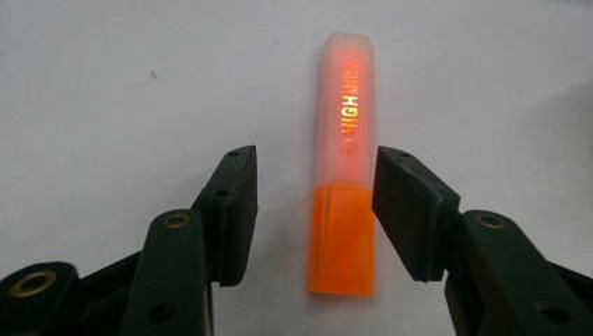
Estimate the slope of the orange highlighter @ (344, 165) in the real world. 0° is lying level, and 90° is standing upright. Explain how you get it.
Ends: upper (346, 33); lower (342, 294)
Axis, lower to upper (right, down, forward): (0.07, -0.95, 0.31)
Up: (0.03, -0.37, -0.93)
Result: 3°

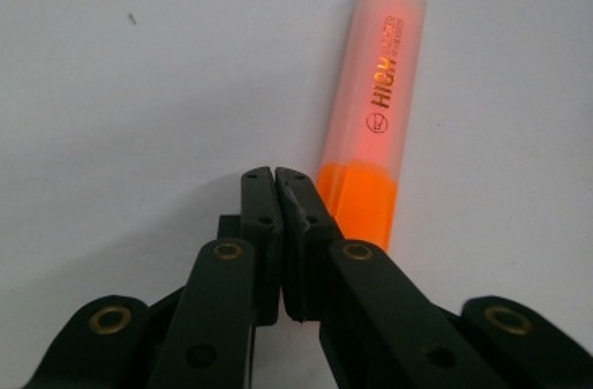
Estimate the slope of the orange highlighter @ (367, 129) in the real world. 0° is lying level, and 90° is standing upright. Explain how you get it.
Ends: lower (345, 242); upper (393, 0)
Axis, upper to lower (right, down, forward): (-0.23, 0.92, -0.32)
Up: (0.24, -0.28, -0.93)
Result: 1°

